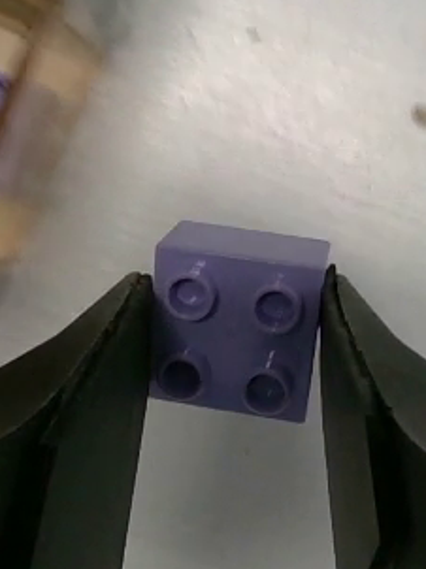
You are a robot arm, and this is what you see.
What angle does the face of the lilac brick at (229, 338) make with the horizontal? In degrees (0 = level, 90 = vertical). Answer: 13 degrees
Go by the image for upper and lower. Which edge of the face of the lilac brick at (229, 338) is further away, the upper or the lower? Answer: lower
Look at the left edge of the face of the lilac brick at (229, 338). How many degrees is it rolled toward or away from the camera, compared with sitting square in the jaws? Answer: away by 3 degrees
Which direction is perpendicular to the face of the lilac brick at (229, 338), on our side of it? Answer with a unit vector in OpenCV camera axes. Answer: (-0.13, 0.34, -0.93)
